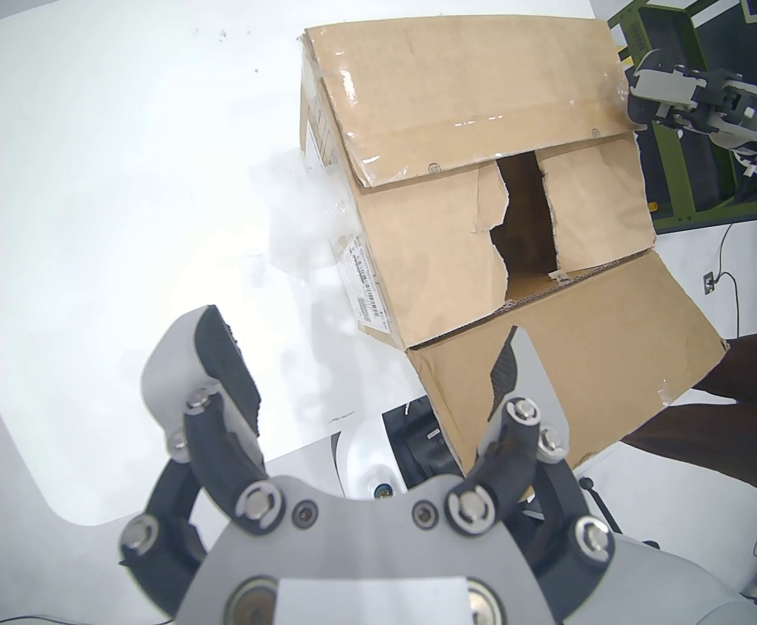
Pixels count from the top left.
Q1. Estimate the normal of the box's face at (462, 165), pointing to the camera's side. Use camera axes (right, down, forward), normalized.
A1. [0.31, 0.07, -0.95]

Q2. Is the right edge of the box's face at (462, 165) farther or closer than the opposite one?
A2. Farther.

